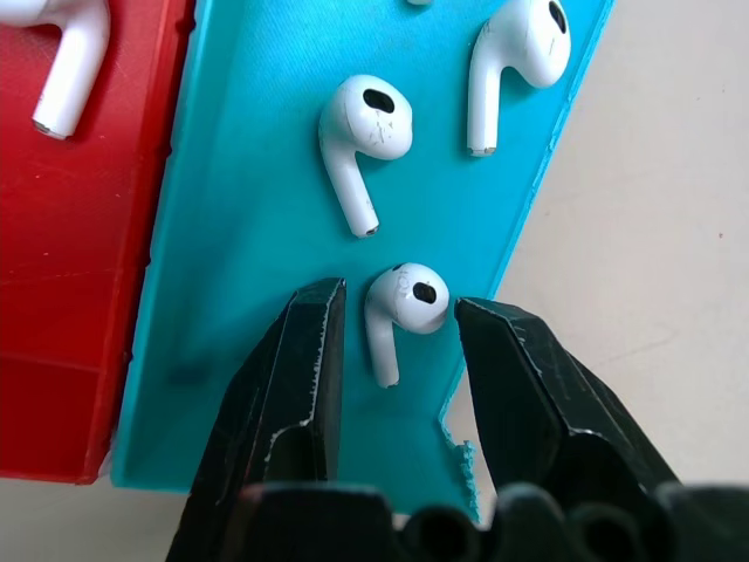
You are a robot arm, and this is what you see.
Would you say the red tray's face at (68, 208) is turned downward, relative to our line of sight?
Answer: Yes
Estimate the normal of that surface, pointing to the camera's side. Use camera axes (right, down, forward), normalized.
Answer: [0.15, 0.31, -0.94]
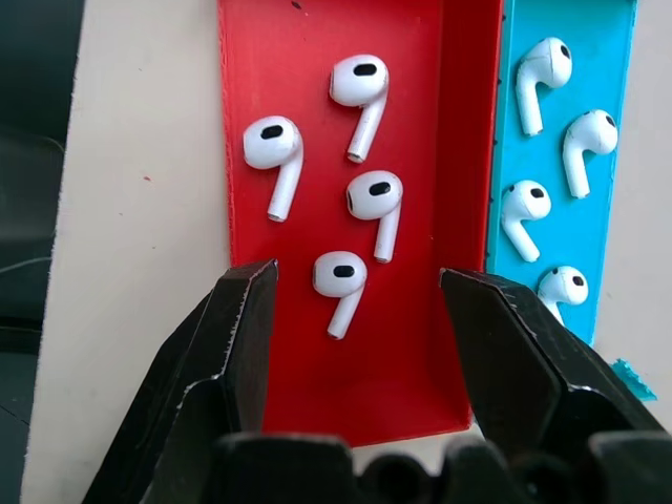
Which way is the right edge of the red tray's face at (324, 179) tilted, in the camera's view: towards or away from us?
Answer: Away from us
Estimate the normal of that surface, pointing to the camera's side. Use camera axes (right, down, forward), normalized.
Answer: [0.20, 0.18, -0.96]
